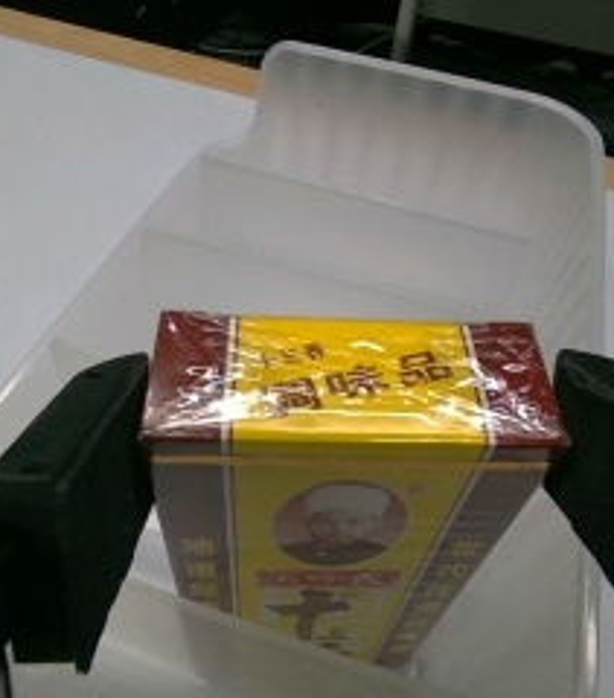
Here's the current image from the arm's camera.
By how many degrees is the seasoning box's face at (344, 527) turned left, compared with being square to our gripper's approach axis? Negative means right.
0
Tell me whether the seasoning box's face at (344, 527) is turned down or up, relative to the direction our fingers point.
Down.
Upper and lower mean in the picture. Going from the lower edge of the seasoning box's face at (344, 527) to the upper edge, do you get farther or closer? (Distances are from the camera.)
Closer.
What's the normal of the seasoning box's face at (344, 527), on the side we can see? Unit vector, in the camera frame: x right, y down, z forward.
(0.01, 0.72, -0.69)
